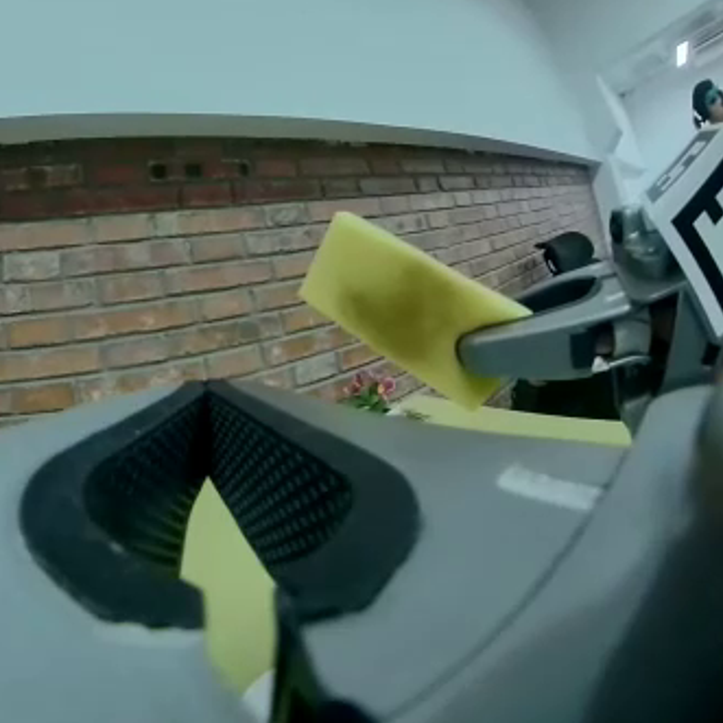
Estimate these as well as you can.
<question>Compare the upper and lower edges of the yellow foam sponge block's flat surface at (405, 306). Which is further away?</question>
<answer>the lower edge</answer>
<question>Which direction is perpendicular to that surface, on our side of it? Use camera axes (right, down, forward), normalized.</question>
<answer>(-0.25, 0.35, -0.90)</answer>
